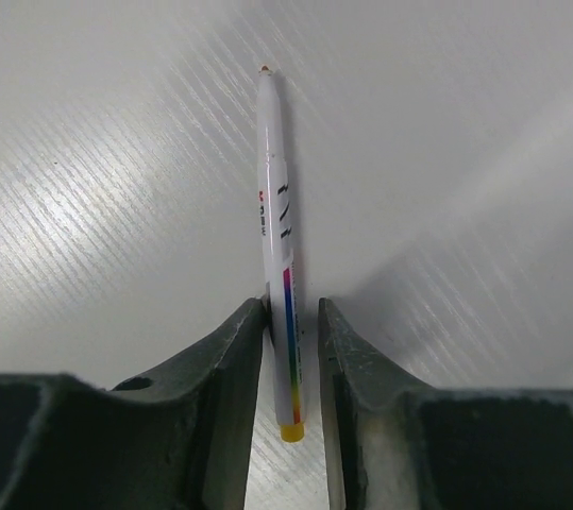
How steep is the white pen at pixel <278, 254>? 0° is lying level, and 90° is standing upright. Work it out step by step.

Ends: lower <293, 441>; upper <263, 66>
Axis, upper to lower (right, down, forward): [0.08, 1.00, 0.05]
Up: [-0.06, 0.15, -0.99]
Result: 5°

